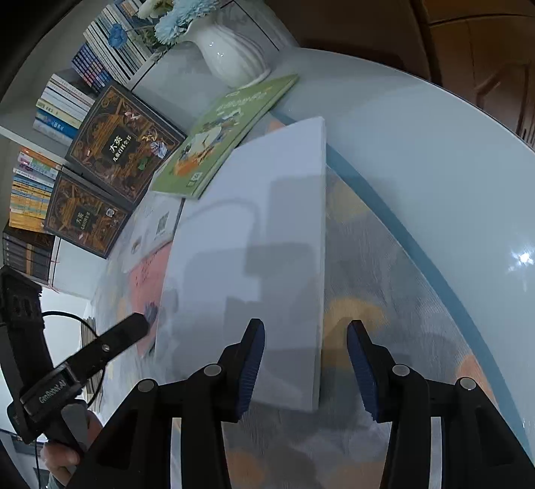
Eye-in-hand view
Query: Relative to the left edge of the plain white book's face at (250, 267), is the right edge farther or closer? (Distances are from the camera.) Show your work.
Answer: Normal (right, down, forward): x=-0.55, y=-0.36, z=-0.75
Result: closer
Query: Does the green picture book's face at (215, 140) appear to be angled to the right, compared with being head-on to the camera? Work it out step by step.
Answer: Normal (right, down, forward): x=-0.54, y=-0.39, z=-0.75
Result: no
